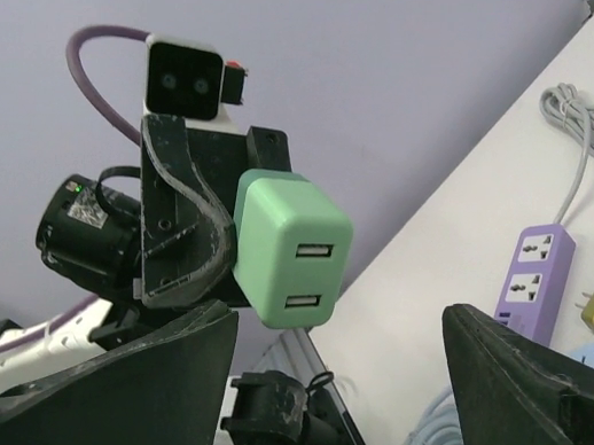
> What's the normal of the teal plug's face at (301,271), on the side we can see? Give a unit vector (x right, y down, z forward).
x=0.31, y=0.40, z=-0.86
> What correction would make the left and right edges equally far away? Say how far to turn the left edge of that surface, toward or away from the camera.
Turn it away from the camera by 22°.
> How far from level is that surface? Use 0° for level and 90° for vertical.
81°.
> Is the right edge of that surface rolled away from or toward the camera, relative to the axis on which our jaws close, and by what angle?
Away by 24°.
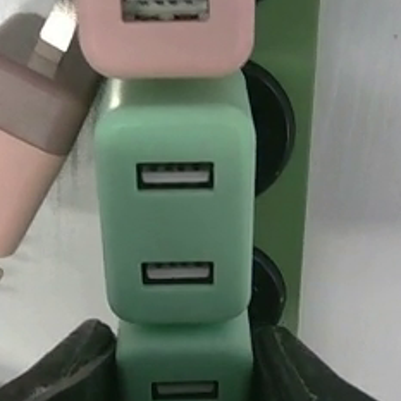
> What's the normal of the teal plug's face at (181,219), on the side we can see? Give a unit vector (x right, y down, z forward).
x=0.04, y=0.42, z=-0.91
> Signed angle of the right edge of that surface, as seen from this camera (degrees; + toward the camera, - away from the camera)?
-1
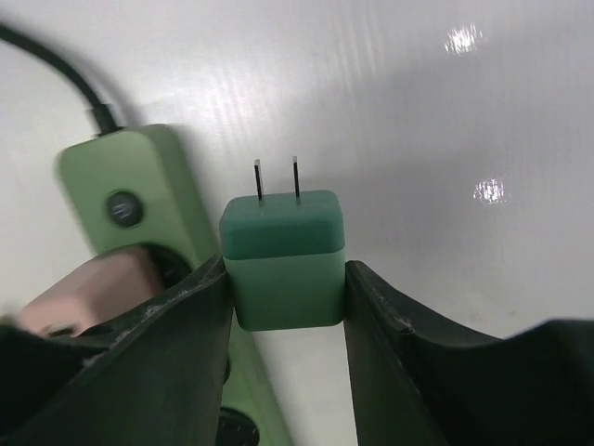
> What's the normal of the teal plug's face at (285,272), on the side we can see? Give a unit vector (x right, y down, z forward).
x=0.01, y=0.33, z=-0.95
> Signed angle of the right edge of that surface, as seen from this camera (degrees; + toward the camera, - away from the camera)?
1
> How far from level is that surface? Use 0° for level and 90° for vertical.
3°.
